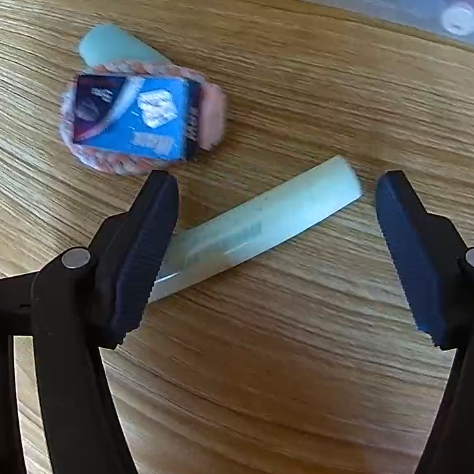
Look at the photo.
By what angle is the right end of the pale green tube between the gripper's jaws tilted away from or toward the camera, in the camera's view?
toward by 3°
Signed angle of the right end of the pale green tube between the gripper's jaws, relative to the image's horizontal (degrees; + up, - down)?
28
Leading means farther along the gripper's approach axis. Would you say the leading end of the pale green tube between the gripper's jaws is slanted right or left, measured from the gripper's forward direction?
right
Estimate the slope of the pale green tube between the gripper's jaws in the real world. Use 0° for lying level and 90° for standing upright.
1°
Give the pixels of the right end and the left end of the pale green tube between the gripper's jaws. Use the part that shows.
<353, 171> and <140, 283>
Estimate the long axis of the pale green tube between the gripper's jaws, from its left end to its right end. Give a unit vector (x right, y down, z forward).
(0.88, -0.47, -0.08)
